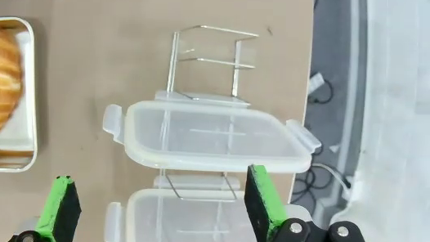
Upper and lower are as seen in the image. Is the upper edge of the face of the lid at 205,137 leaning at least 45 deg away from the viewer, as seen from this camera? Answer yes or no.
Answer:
yes
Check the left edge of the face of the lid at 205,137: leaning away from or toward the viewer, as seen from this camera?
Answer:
toward the viewer
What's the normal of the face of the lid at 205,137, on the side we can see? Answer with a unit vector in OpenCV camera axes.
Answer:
[0.19, -0.91, -0.36]
